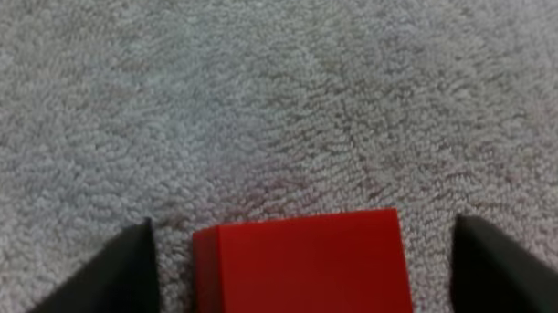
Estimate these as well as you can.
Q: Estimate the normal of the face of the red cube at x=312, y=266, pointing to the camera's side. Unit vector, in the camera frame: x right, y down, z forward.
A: (0.27, -0.24, -0.93)
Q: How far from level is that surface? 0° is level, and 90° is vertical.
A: 6 degrees.
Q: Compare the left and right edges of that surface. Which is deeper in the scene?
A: Right.
